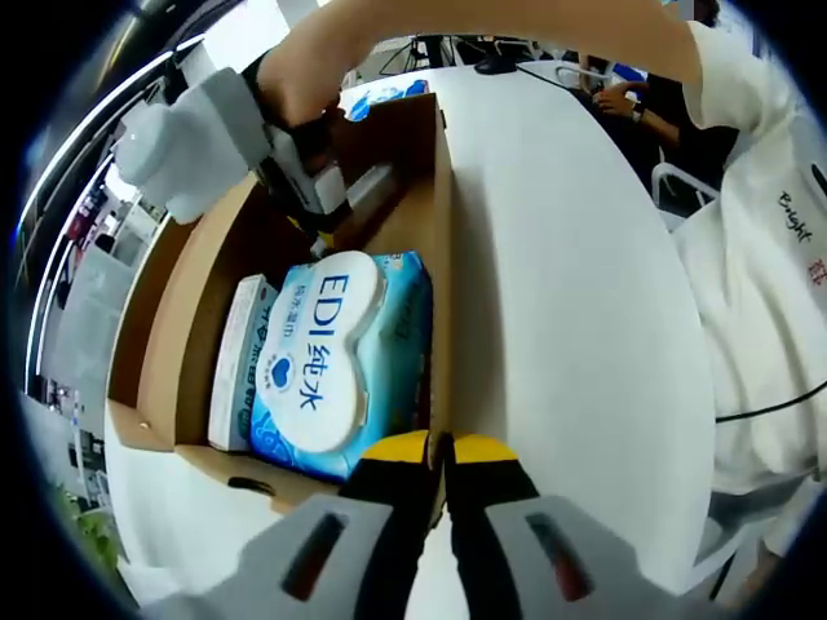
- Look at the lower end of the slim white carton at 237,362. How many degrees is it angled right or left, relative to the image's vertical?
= 11 degrees left
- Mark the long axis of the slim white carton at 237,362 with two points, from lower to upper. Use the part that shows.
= 227,451 and 261,274
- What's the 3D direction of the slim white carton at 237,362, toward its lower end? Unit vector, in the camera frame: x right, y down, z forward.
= x=-0.07, y=0.91, z=-0.41
